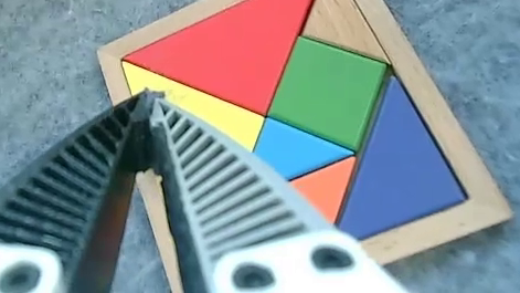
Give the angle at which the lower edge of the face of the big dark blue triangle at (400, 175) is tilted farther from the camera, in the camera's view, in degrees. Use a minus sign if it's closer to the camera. -3
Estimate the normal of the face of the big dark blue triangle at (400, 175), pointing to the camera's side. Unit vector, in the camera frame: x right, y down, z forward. x=-0.07, y=-0.09, z=-0.99
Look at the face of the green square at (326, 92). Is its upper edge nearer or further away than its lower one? further away
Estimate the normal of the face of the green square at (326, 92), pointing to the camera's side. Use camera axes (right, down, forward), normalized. x=-0.09, y=-0.11, z=-0.99
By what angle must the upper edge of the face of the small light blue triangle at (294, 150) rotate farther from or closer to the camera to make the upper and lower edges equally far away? turn it closer to the camera by 5°
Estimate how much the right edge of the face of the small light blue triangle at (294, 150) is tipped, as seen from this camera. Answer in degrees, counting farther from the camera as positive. -2
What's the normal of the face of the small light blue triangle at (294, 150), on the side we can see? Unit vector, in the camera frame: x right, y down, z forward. x=-0.09, y=-0.10, z=-0.99
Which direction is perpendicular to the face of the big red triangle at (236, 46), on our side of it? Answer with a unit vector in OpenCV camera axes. x=-0.11, y=-0.12, z=-0.99
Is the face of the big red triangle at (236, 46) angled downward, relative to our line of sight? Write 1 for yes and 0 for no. 0
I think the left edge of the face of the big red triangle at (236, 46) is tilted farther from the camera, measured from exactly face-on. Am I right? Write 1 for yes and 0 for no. 1
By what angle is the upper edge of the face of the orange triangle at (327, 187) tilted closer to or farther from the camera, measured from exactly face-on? 0°
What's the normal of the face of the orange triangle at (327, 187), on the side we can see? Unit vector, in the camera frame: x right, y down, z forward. x=-0.06, y=-0.07, z=-1.00
